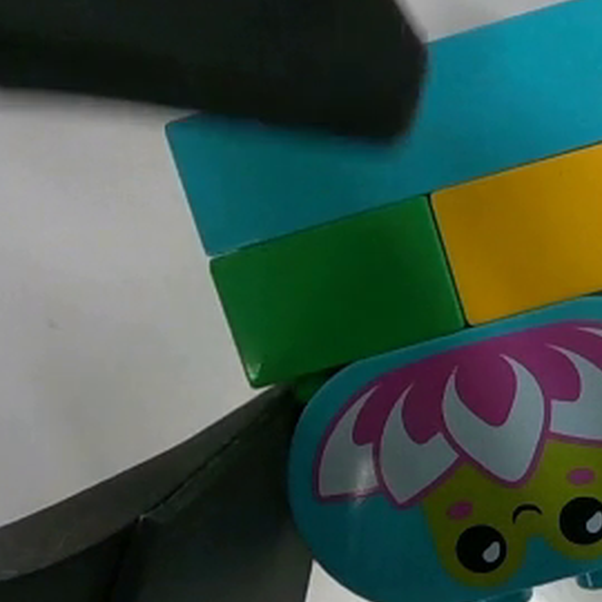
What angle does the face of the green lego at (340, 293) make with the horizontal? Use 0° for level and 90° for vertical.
4°
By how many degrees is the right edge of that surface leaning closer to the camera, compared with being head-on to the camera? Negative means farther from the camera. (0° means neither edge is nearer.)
13
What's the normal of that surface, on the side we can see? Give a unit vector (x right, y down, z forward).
x=-0.27, y=0.13, z=-0.95
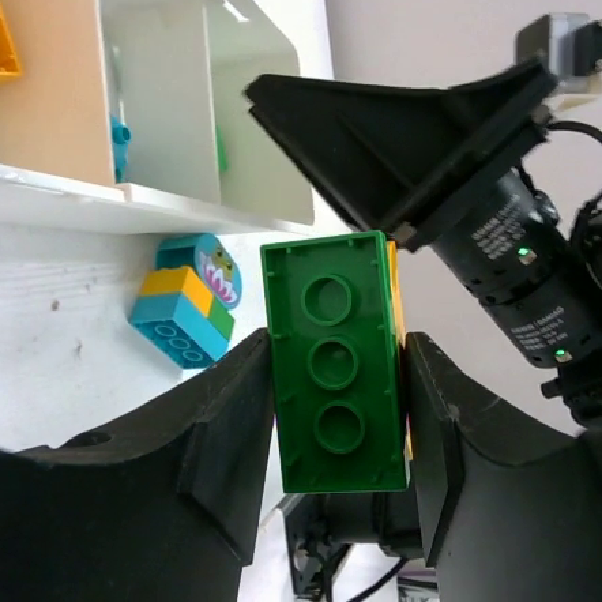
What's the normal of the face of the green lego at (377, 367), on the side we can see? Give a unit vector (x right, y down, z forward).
x=-0.24, y=-0.02, z=-0.97
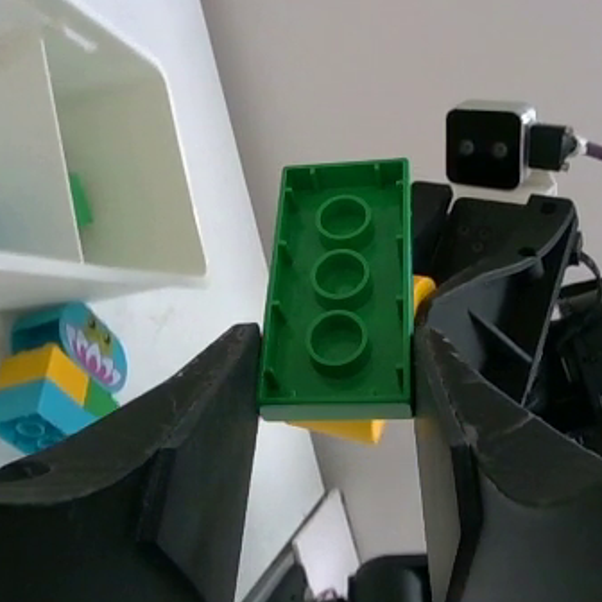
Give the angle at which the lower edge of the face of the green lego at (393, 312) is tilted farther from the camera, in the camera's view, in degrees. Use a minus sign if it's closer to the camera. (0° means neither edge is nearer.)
-32
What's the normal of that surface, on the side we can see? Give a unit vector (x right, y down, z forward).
x=-0.17, y=-0.54, z=-0.82
